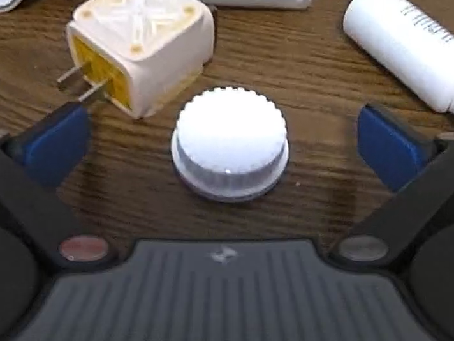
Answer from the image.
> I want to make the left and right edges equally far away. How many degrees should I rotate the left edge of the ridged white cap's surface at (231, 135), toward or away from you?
Turn it away from me by 2°
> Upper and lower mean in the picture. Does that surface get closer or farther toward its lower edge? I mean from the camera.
Closer
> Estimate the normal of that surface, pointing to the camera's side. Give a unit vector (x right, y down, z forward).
[0.02, -0.42, -0.91]
